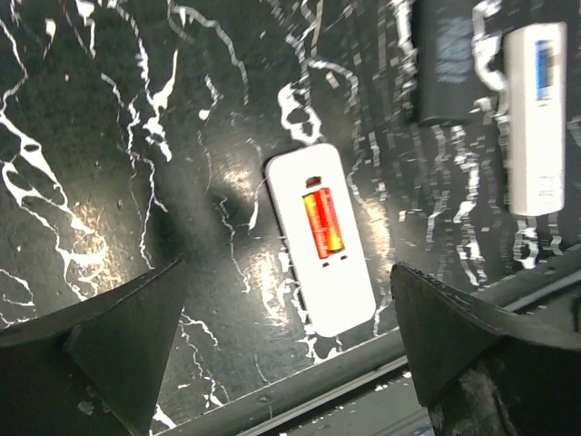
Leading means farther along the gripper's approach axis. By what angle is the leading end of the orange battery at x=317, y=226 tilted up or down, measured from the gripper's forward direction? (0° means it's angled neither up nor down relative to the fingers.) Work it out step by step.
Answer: Ends: upper x=309, y=193; lower x=325, y=258
Axis, lower to upper (right, down, forward): x=-0.26, y=-0.95, z=-0.20
Fingers: x=0.01, y=-0.76, z=0.66
Result: up by 53 degrees
